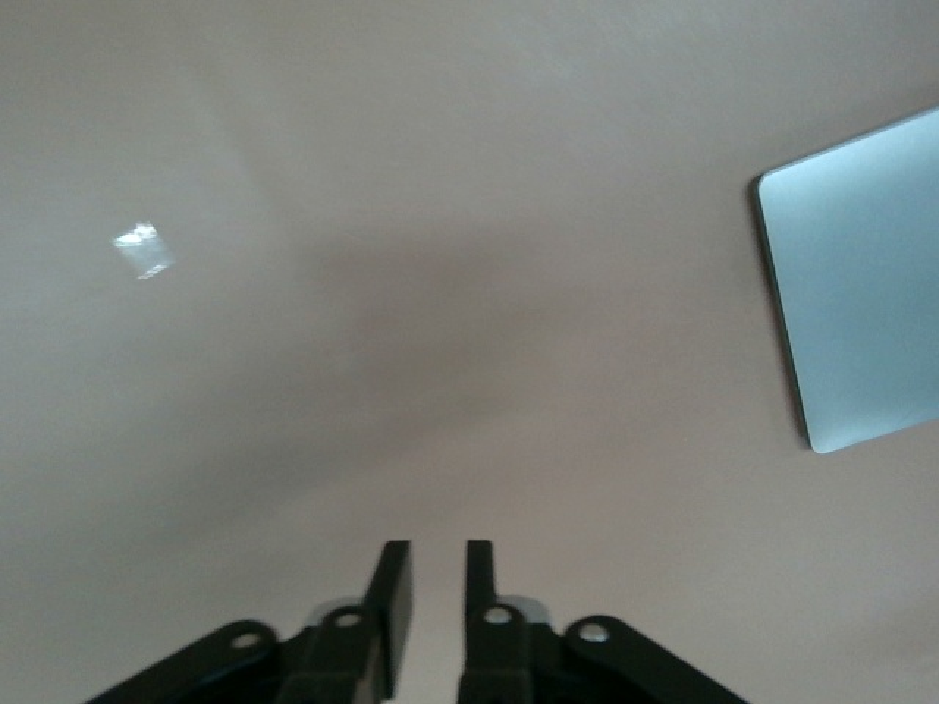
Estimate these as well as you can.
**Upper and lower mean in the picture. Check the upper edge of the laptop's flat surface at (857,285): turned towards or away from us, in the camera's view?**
Towards

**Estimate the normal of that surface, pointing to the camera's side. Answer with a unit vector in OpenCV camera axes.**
[0.00, 0.33, -0.94]

